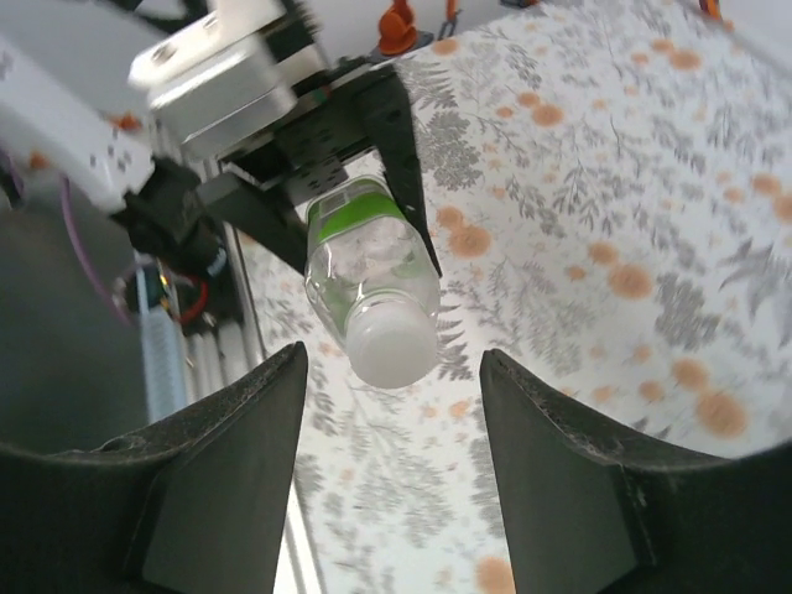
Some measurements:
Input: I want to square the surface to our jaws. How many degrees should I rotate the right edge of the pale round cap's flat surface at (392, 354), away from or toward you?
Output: turn it 8° toward me
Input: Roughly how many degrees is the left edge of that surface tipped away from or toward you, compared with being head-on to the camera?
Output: 9° toward me
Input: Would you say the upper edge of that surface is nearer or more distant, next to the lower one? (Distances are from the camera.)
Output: nearer
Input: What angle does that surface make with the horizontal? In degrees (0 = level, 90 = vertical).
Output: 57°
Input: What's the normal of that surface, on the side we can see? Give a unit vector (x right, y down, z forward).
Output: (0.13, 0.42, -0.90)
